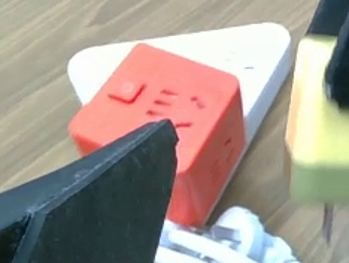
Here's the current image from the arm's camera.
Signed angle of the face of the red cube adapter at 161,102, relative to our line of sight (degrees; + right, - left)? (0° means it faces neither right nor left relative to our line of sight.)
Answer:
-9
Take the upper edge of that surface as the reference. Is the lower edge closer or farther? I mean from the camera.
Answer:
closer
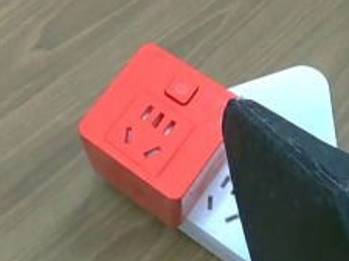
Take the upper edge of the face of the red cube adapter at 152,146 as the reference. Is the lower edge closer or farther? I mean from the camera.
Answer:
closer
